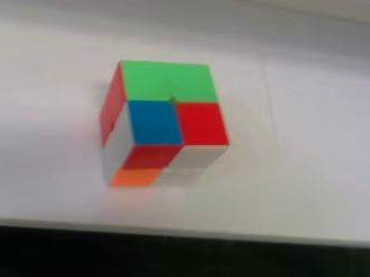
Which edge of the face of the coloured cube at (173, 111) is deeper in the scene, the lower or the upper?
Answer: upper
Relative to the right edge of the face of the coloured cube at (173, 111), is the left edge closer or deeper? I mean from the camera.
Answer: closer
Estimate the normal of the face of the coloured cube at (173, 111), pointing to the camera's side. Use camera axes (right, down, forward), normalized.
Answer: [0.40, -0.49, -0.77]
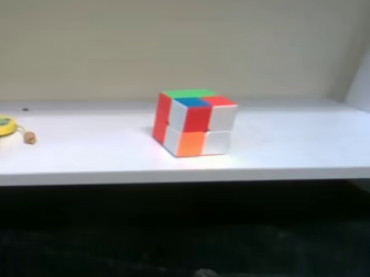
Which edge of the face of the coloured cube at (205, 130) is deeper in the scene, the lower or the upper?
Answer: lower
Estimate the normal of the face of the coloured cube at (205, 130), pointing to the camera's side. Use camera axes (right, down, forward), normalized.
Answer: [0.50, 0.45, -0.74]
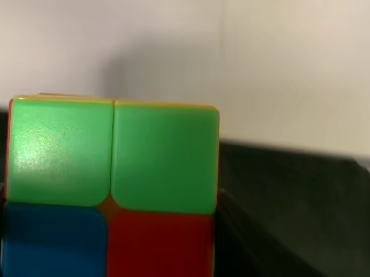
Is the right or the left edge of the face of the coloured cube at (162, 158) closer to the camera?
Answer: left
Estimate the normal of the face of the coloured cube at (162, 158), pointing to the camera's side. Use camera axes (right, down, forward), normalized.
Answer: [0.20, 0.07, -0.98]
